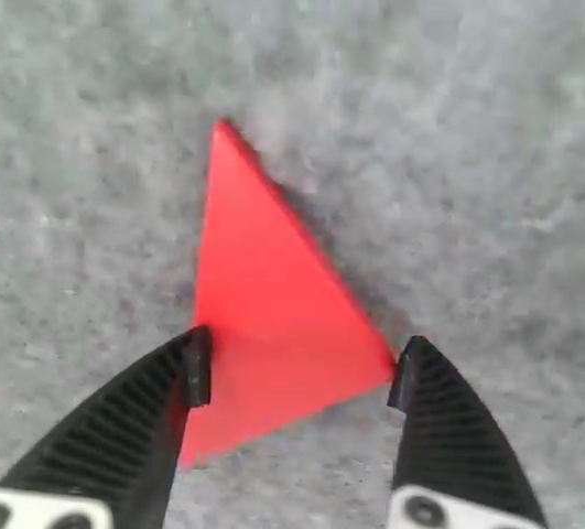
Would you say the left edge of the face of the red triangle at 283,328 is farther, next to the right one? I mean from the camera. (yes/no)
Yes.
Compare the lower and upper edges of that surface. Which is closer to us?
The upper edge.
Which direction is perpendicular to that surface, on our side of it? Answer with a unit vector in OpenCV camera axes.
[-0.11, 0.43, -0.90]
